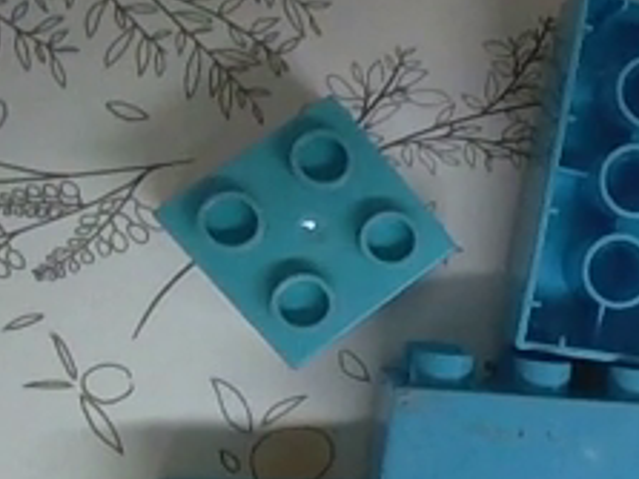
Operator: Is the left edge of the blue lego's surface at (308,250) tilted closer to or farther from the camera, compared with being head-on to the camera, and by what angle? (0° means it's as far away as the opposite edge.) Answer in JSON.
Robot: {"direction": "closer", "degrees": 2}
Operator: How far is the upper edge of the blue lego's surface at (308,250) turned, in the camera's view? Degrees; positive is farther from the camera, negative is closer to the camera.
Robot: 0
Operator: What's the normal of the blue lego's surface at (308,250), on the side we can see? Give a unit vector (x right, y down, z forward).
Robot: x=0.04, y=-0.01, z=-1.00
